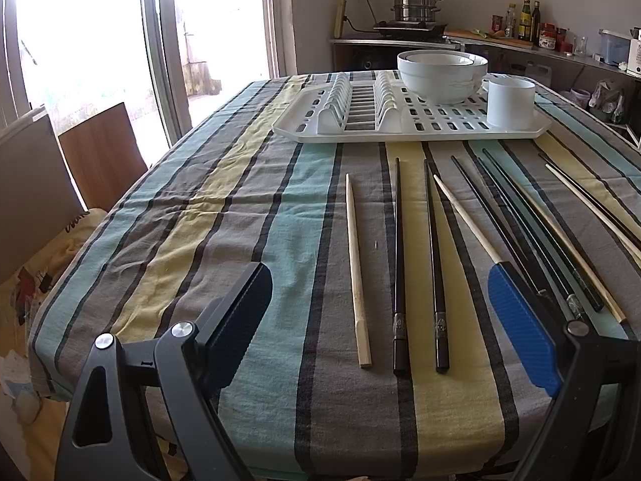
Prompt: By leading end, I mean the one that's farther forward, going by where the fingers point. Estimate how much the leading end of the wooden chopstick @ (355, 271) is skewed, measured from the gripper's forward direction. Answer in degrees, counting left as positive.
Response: 7

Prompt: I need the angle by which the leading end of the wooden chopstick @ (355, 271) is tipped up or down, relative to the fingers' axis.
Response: 16° up

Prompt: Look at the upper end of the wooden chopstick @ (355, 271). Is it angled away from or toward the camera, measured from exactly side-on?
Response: away

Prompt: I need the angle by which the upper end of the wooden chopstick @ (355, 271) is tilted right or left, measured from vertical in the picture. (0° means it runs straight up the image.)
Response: 5° left

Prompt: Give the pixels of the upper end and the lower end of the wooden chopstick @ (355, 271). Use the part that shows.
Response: (348, 173) and (365, 367)

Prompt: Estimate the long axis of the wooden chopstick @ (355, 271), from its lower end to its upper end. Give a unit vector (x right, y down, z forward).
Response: [0.03, -0.67, 0.74]

